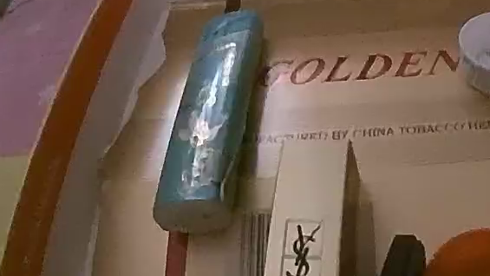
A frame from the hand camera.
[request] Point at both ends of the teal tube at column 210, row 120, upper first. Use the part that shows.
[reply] column 240, row 7 and column 189, row 236
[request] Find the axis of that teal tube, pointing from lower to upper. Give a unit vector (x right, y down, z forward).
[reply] [0.13, -0.77, 0.63]
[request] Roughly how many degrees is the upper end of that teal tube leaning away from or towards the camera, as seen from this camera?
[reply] 42° away
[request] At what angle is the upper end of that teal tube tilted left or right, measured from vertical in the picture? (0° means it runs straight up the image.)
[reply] 13° right
